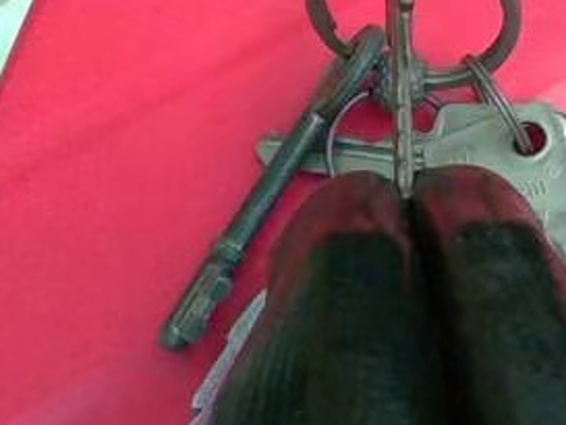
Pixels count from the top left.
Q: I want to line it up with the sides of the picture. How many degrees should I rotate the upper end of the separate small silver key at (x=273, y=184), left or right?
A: Turn it left by 33 degrees
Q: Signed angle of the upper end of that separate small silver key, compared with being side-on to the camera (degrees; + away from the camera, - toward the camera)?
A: 5
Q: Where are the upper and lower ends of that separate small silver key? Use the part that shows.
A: (x=376, y=26) and (x=166, y=347)
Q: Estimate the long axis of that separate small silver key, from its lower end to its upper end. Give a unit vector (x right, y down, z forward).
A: [0.54, -0.84, 0.06]
